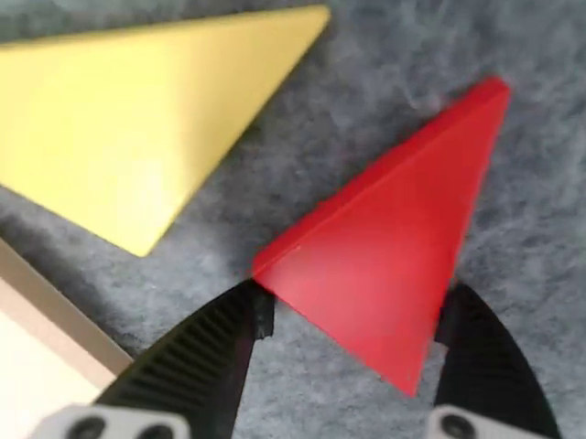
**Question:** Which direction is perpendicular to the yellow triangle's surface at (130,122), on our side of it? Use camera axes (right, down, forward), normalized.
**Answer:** [-0.02, 0.56, -0.83]

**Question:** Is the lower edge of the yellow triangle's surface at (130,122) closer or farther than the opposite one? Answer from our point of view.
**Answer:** Farther.

